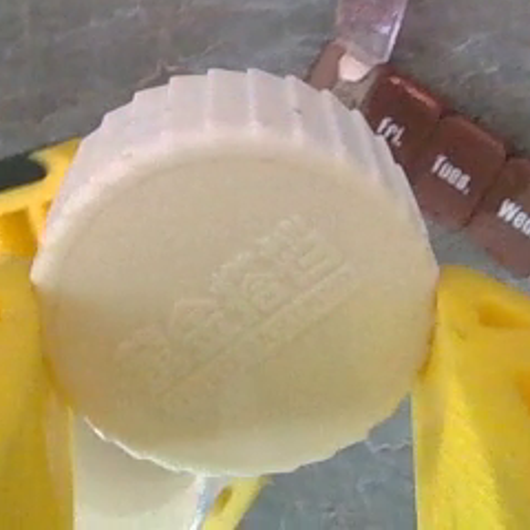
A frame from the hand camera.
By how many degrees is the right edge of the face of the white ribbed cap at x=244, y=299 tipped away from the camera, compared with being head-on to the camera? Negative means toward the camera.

1

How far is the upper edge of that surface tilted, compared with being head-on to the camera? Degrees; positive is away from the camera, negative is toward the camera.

-33

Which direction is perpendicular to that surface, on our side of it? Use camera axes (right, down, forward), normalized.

x=0.03, y=0.51, z=-0.86

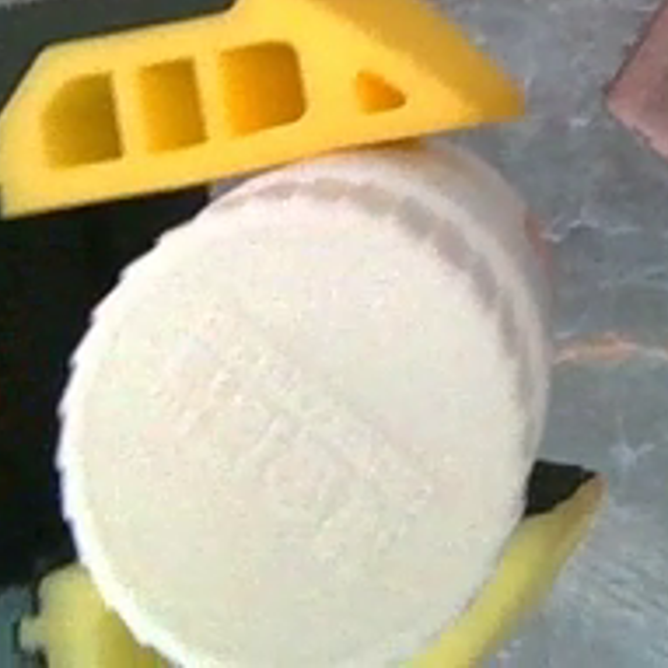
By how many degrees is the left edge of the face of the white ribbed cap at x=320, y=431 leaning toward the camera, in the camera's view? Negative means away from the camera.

-7

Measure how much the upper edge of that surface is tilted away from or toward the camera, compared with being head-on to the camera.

7° toward the camera.

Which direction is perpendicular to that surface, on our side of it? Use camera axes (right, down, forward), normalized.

x=-0.11, y=0.07, z=-0.99

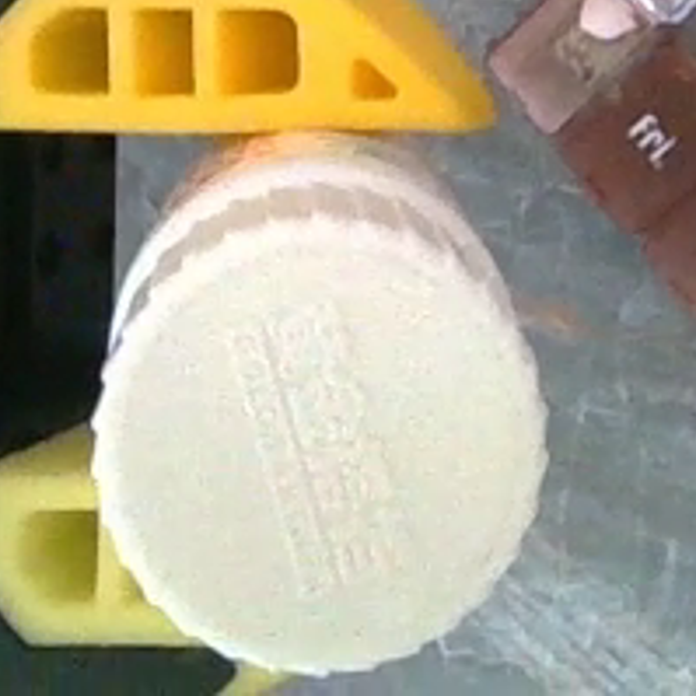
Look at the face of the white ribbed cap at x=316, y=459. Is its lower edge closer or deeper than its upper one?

Deeper.

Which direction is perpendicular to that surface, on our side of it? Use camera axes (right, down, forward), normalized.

x=-0.02, y=0.29, z=-0.96

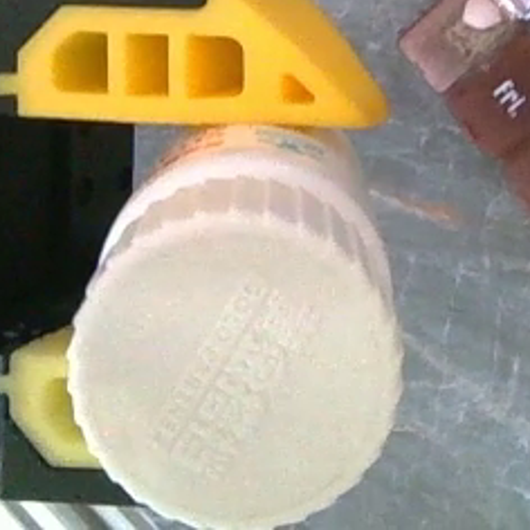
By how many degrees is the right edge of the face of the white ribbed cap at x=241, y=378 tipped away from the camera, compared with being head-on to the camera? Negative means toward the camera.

-7

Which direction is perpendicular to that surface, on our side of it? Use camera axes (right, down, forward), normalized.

x=-0.09, y=0.35, z=-0.93

